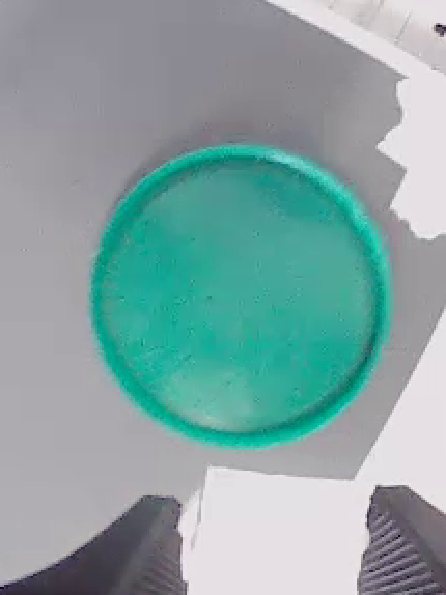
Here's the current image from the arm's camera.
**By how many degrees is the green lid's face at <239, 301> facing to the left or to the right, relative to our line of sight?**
right by 3 deg

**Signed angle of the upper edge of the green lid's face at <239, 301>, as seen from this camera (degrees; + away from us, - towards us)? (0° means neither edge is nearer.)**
2

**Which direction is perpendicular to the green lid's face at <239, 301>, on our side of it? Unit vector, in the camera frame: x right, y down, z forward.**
[0.03, -0.04, -1.00]

